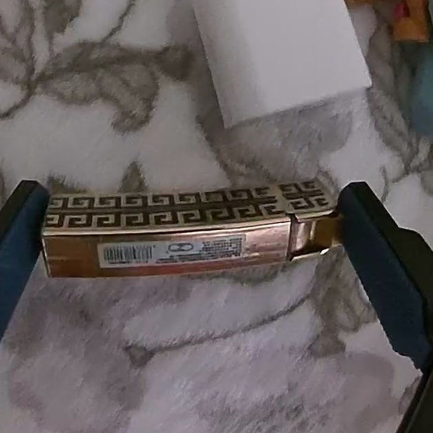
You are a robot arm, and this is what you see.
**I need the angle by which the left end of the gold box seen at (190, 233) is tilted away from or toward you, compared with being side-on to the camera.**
toward me by 8 degrees

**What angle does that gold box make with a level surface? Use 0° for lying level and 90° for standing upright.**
0 degrees

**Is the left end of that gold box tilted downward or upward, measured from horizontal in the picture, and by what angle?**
downward by 5 degrees

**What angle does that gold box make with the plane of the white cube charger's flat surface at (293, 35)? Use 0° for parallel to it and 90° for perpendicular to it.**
0 degrees

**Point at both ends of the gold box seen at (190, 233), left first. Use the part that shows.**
(42, 239) and (338, 213)

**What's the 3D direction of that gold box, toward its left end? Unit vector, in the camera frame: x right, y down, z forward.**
[-0.98, 0.09, -0.18]

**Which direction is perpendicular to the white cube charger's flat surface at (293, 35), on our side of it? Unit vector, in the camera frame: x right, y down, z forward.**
[0.18, 0.12, -0.98]

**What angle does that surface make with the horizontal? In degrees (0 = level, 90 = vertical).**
1 degree

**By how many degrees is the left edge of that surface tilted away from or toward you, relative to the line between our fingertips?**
toward me by 6 degrees

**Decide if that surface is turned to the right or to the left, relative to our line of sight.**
to the right

